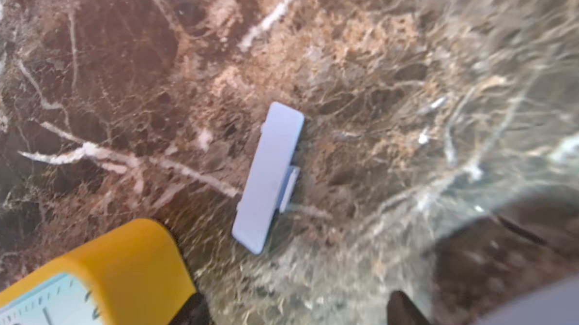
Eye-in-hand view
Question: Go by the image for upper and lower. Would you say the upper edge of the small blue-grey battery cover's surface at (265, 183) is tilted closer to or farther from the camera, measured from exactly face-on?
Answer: Closer

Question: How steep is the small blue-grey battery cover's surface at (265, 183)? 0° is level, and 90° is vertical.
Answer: 1 deg

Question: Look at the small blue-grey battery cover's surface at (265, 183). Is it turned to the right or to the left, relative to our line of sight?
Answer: Left

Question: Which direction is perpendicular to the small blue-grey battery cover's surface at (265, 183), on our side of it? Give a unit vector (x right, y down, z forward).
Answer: x=-0.31, y=0.17, z=-0.93

